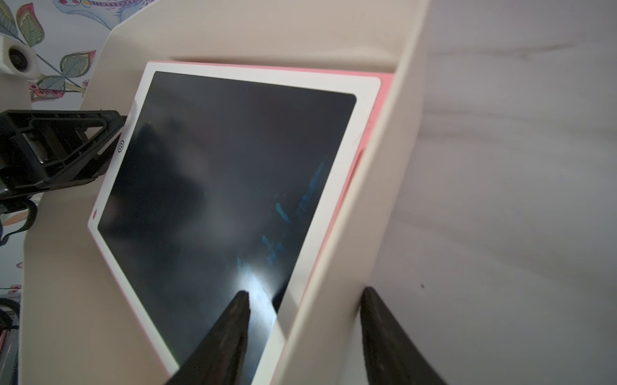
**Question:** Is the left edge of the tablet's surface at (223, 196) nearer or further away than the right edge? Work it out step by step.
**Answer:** Normal (right, down, forward): x=-0.47, y=-0.10, z=-0.88
Result: Further away

